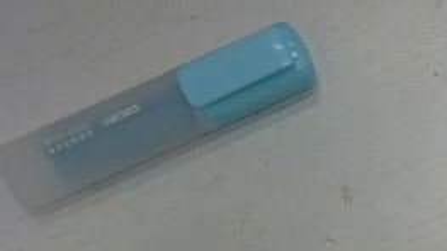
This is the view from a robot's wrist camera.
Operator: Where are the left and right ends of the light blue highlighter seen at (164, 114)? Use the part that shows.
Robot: (6, 184) and (307, 50)
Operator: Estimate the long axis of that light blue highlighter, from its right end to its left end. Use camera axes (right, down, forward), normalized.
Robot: [-0.86, 0.44, 0.25]
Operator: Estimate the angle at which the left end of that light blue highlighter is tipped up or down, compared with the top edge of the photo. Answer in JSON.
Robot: {"direction": "down", "degrees": 24}
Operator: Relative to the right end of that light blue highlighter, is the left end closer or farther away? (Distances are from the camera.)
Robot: Farther away
